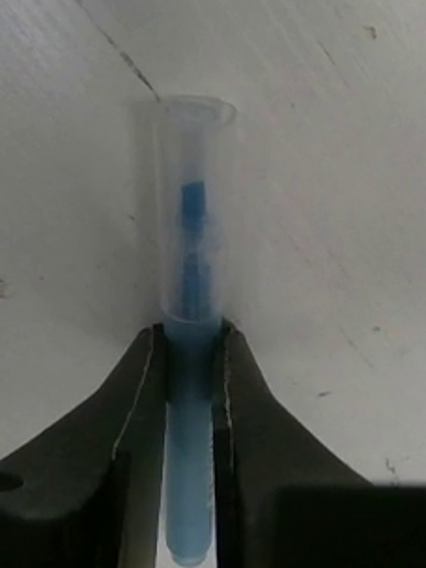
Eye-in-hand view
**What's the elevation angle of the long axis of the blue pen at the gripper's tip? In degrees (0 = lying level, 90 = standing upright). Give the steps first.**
Ends: upper <195, 98>; lower <187, 565>
Axis, lower to upper (right, down, forward): (0.03, -0.85, -0.53)
Up: (-0.02, 0.62, -0.79)
Result: 6°

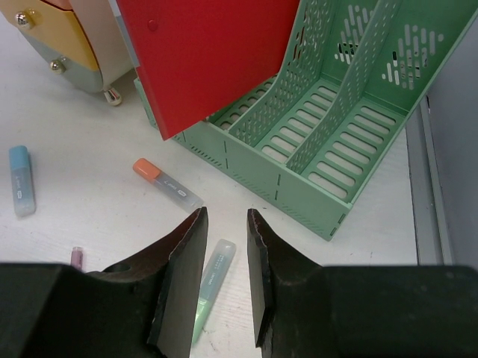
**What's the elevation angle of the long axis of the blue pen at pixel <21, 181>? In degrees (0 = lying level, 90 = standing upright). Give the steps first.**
Ends: lower <25, 216>; upper <16, 145>
Axis, upper to lower (right, down, forward): (0.41, 0.80, -0.42)
Up: (-0.03, -0.53, -0.85)
Result: 5°

